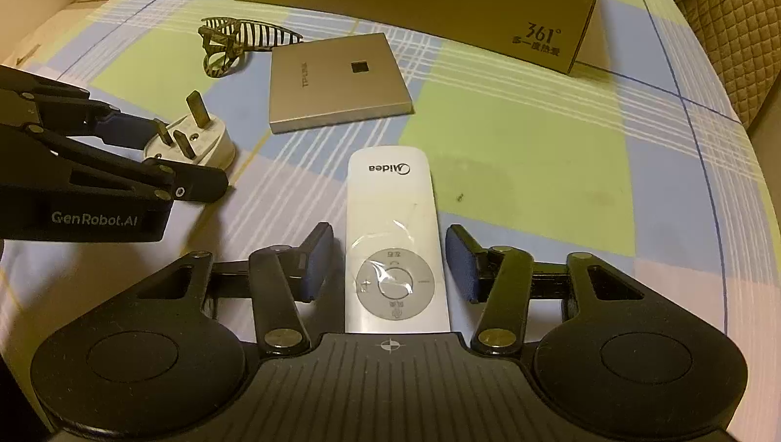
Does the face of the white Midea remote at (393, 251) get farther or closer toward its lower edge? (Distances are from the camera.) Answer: closer
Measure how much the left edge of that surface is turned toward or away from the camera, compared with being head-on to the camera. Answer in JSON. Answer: {"direction": "toward", "degrees": 1}
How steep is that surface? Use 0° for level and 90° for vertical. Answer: 3°
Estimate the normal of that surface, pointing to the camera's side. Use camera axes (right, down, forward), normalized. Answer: [0.01, -0.51, -0.86]
